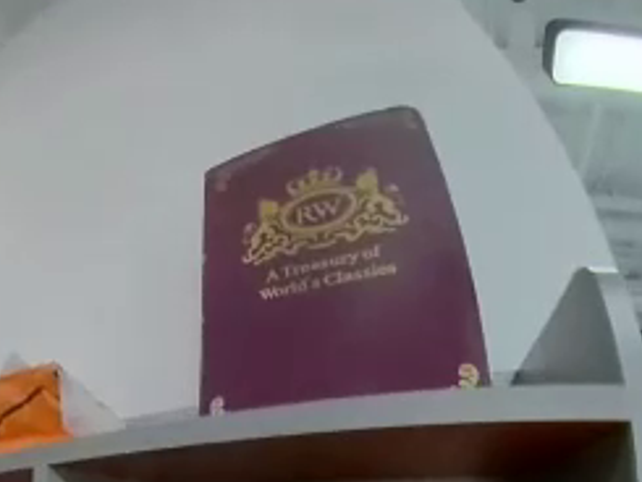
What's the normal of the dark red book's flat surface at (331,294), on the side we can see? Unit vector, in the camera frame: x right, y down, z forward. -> (-0.30, -0.62, -0.73)
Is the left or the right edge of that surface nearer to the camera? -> Right.
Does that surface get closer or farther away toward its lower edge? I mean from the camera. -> Closer.
